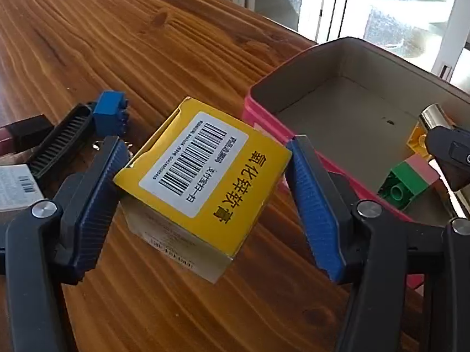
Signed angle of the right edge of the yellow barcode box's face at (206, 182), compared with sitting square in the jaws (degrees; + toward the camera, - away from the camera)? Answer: -6
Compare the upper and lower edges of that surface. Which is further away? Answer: the upper edge
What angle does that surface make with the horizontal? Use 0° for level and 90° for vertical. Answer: 14 degrees
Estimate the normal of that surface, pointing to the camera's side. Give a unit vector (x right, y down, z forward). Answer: x=0.20, y=-0.41, z=-0.89
